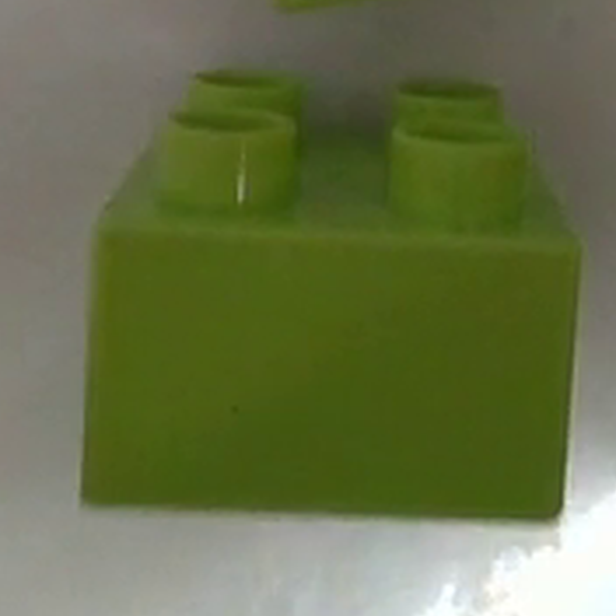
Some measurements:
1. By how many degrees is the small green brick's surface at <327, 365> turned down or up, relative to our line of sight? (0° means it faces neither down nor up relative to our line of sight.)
21 degrees down
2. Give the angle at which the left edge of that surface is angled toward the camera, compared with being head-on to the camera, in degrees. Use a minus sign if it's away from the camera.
-1
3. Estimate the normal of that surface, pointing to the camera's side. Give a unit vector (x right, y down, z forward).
x=-0.03, y=0.32, z=-0.95
